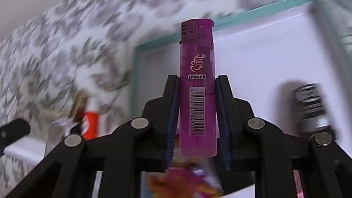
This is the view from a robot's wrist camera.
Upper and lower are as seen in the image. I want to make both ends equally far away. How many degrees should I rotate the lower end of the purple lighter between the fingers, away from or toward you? Turn it 7° away from me
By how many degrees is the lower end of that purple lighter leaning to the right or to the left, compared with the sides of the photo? 0°
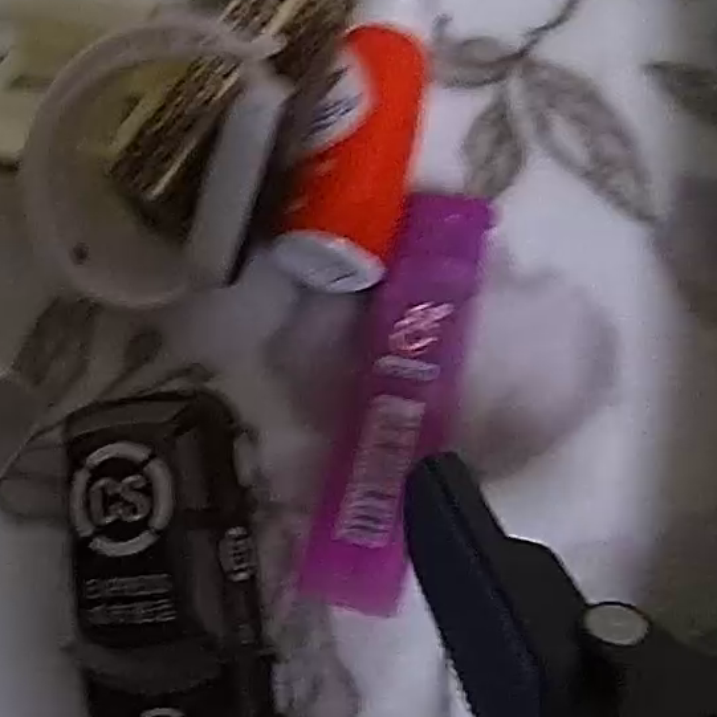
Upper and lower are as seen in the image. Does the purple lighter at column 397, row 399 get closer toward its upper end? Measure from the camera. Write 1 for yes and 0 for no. 0
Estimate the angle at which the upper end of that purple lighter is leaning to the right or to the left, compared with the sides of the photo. 17° right
